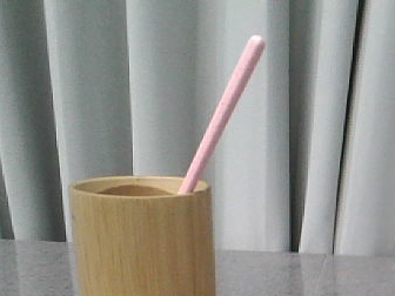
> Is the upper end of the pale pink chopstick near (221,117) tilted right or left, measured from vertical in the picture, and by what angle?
26° right.
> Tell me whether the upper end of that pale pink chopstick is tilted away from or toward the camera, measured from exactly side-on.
Toward.
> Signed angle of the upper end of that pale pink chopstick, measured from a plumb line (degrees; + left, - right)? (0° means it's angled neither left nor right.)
-27
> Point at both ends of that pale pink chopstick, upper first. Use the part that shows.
(260,36) and (183,195)
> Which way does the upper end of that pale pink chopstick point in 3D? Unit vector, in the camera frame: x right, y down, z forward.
[0.41, -0.83, -0.37]
